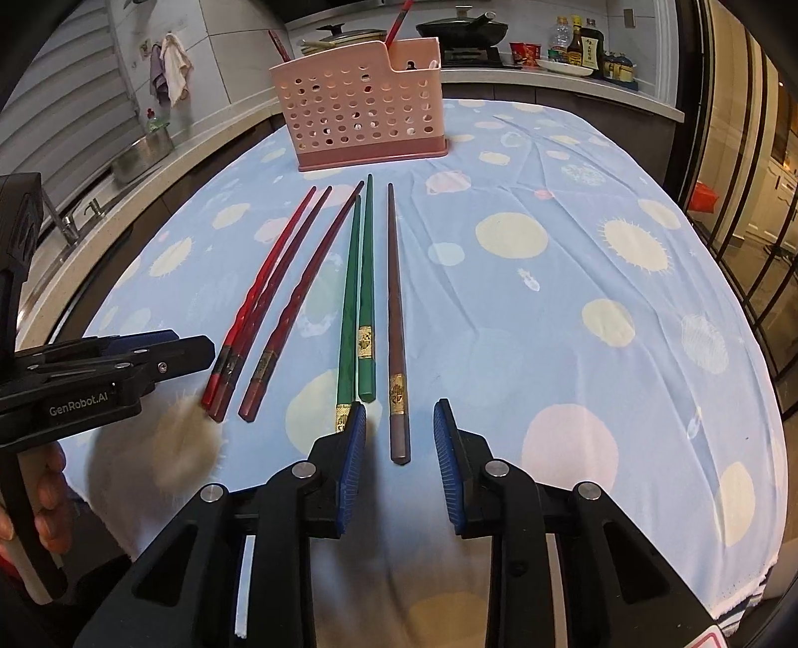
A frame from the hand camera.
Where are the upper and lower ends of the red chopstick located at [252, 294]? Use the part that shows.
[316, 187] and [204, 408]

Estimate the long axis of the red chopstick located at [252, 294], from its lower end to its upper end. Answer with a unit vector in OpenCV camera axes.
[0.09, -0.78, 0.62]

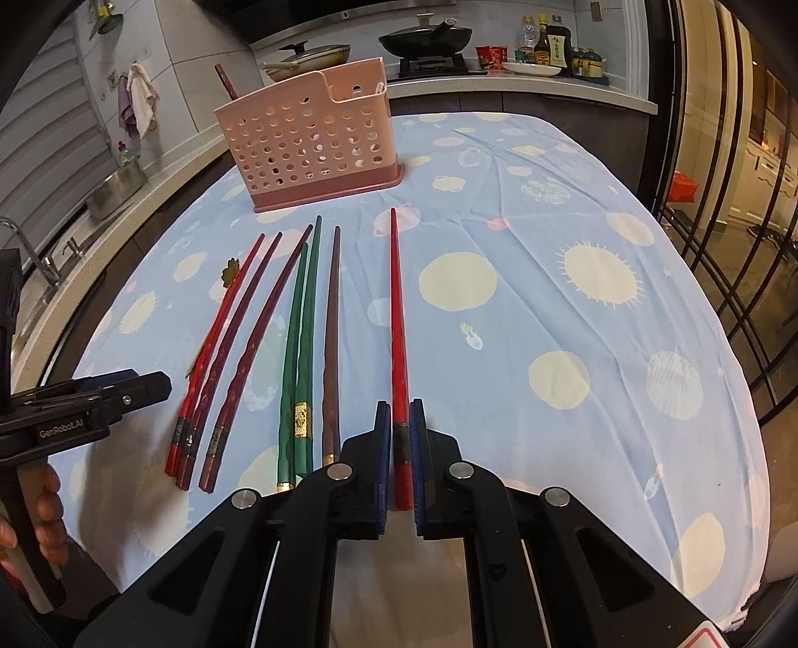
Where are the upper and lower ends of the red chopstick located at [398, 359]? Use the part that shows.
[392, 208] and [404, 510]

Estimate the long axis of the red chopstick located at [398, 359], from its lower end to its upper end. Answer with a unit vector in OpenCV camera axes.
[-0.03, -0.75, 0.67]

